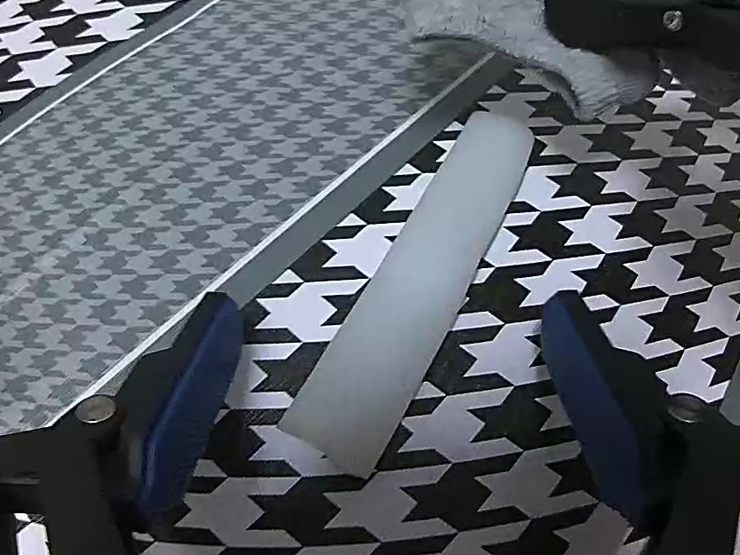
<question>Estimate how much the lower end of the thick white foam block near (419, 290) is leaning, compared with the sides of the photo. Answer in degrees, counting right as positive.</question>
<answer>-29</answer>
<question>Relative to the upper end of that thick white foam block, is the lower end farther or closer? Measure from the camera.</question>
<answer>Closer.</answer>
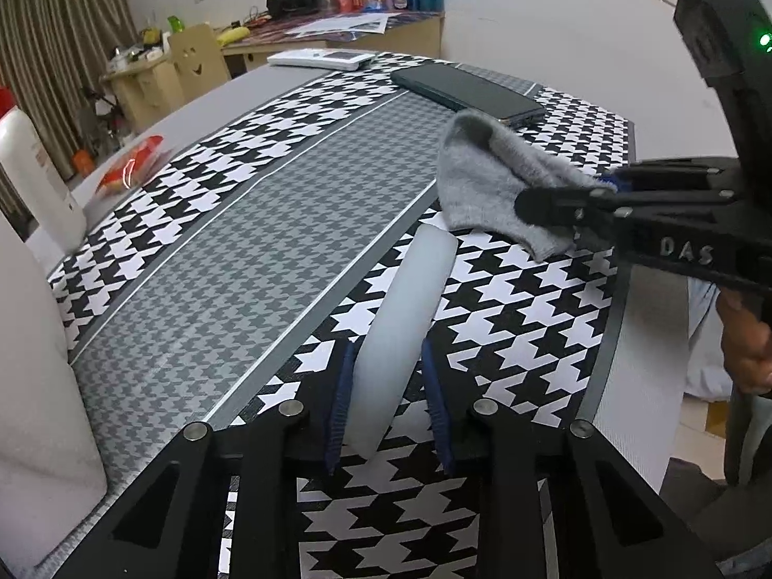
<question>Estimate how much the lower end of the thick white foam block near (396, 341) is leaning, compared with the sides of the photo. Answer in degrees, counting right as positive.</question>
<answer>-20</answer>
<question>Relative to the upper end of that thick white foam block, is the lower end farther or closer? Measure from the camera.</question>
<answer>Closer.</answer>
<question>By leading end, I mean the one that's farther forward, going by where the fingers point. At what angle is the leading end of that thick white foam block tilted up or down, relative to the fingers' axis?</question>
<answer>39° up.</answer>
